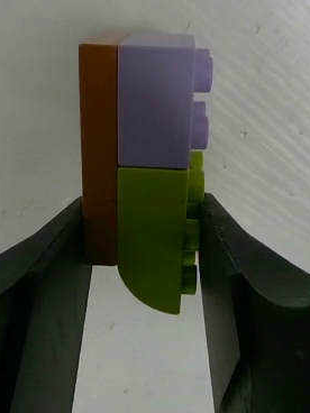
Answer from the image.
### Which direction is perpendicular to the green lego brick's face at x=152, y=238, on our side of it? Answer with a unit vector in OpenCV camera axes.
[-0.09, 0.44, -0.90]

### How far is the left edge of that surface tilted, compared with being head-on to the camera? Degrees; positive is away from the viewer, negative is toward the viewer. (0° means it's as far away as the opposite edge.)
6

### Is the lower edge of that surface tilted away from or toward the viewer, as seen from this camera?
away

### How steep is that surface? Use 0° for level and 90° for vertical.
3 deg

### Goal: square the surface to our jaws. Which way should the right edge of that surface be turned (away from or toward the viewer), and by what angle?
turn it away from the viewer by 4 deg

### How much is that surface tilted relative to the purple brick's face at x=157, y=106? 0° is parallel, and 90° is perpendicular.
1 deg

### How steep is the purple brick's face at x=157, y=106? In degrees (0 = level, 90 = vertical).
4 deg

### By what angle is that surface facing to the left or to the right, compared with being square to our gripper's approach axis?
left by 4 deg

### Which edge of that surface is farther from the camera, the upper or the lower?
lower

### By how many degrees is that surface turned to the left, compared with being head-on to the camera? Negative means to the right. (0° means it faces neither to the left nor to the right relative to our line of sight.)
4

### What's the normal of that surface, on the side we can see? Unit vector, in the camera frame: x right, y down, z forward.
[-0.07, 0.44, -0.89]

